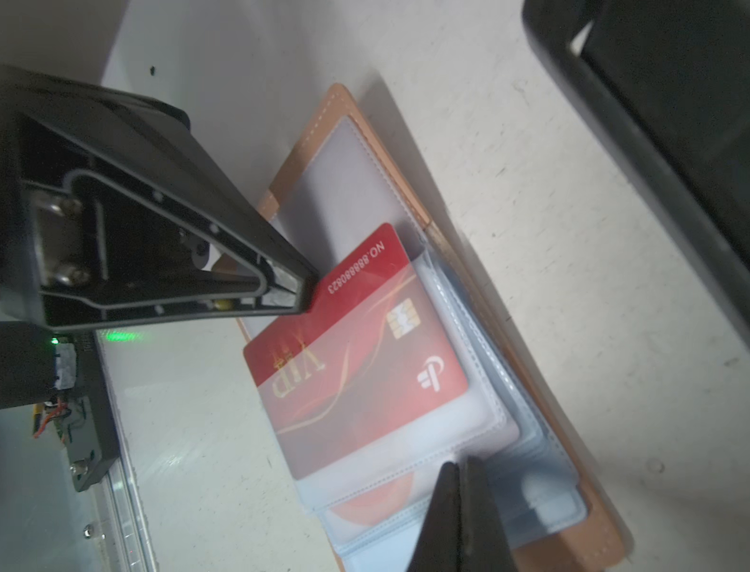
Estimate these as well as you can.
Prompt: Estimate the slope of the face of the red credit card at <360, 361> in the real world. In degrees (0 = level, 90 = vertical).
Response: 3 deg

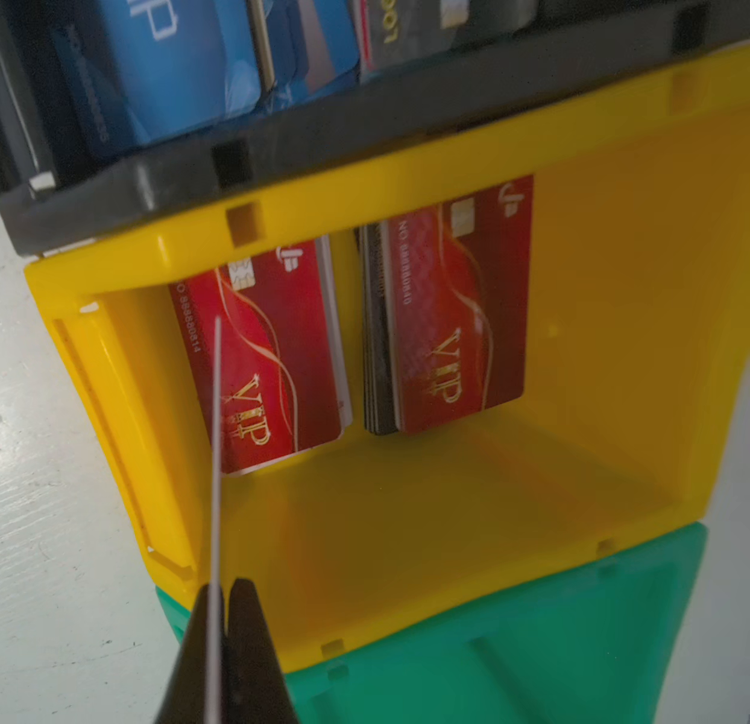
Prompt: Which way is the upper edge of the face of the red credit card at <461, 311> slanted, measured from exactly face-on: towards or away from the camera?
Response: towards

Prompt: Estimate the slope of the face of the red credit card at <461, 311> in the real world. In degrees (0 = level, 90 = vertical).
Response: 2 deg

